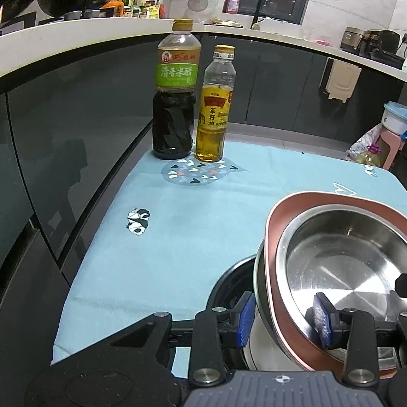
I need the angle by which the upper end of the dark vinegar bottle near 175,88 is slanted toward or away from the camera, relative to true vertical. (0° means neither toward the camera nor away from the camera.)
toward by 1°
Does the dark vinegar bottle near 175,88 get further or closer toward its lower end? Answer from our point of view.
further
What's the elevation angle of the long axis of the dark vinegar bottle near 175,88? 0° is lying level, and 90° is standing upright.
89°
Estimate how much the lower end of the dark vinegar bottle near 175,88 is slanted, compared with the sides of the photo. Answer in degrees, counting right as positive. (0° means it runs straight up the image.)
-6
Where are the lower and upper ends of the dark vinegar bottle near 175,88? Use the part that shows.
171,159 and 185,19
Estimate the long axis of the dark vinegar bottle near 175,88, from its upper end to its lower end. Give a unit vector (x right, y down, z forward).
[-0.04, 0.79, 0.61]
